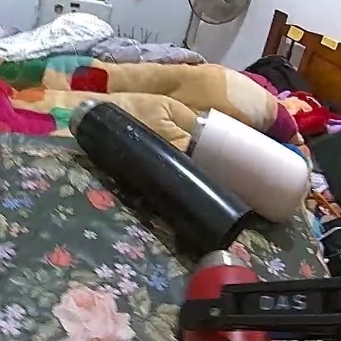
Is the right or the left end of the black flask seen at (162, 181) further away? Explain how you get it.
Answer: Ends: left (75, 112); right (243, 255)
Axis, right to left (right, down, forward): (-0.71, -0.56, 0.43)
Result: left
